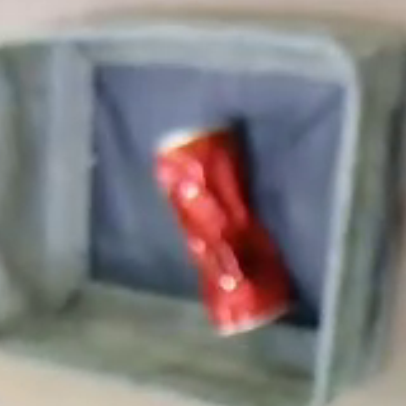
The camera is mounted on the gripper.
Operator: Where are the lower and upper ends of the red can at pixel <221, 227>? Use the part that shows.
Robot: <257, 327> and <188, 127>
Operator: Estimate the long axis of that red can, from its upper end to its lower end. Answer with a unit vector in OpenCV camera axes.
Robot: (0.35, 0.93, 0.05)
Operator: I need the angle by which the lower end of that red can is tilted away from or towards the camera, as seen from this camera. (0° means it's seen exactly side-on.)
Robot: away from the camera by 5°
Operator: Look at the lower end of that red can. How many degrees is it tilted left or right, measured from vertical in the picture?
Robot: right by 19°
